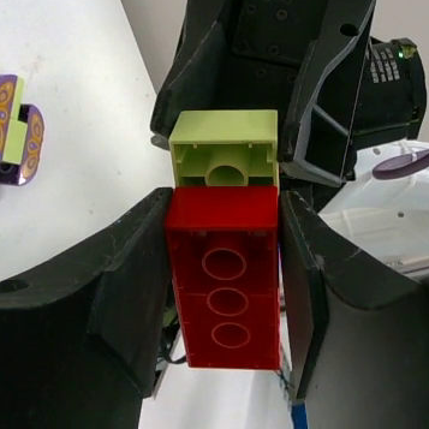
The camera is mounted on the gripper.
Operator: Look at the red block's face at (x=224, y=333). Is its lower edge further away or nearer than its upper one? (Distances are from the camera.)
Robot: further away
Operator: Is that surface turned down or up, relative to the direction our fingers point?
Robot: up
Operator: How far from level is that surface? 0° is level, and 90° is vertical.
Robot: 90°
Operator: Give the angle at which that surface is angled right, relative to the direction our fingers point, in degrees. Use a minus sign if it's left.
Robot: -3
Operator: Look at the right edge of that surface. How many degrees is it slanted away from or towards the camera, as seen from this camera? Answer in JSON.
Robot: {"direction": "towards", "degrees": 8}
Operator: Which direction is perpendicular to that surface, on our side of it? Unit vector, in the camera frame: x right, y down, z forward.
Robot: (-0.11, 0.58, -0.80)
